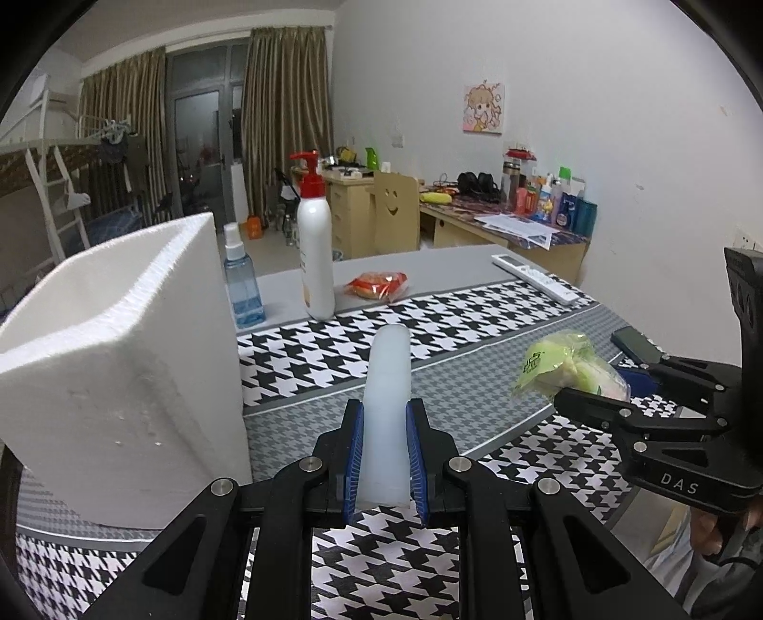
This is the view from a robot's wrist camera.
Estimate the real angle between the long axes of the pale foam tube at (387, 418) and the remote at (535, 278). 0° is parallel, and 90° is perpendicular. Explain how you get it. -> Ends: upper (391, 324); lower (382, 511)
Axis, lower to upper (right, down, forward): x=0.05, y=-0.68, z=0.73
Other ends: right (576, 303); left (492, 254)
Other axis, left to right: x=0.44, y=0.48, z=-0.76
Result: 31 degrees.
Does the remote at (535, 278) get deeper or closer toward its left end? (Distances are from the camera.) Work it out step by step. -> Ends: left (492, 254); right (576, 303)
Axis, right to left (right, down, forward): x=-0.44, y=-0.48, z=0.76
Result: Deeper.
